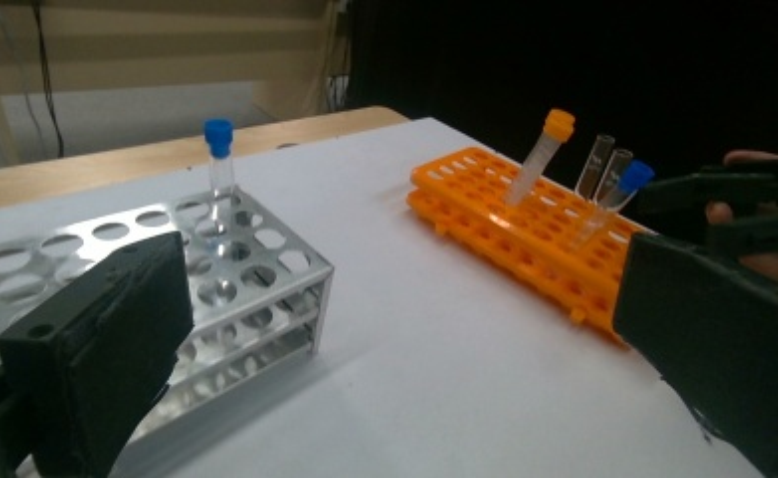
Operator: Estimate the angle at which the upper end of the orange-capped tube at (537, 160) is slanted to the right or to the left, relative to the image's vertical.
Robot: 33° to the right
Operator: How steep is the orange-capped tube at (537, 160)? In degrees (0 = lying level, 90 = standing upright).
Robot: 83°
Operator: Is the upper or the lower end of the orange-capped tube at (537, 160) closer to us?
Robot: the upper end
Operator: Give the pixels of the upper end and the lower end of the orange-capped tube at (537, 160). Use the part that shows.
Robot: (567, 113) and (509, 204)
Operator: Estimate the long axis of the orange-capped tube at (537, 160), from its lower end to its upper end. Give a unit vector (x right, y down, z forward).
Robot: (0.33, -0.73, -0.60)
